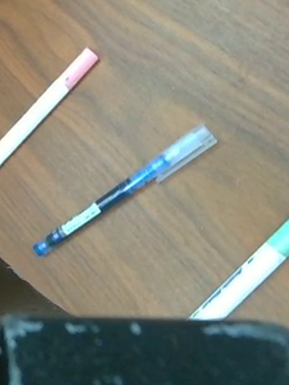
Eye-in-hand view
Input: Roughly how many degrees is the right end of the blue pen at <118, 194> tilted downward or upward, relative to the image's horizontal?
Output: up by 34°
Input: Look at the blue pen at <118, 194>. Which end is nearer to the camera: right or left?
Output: right
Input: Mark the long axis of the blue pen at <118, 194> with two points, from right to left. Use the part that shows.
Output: <210, 133> and <34, 250>
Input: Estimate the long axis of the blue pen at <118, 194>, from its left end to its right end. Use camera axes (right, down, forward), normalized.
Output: x=0.81, y=-0.57, z=-0.15
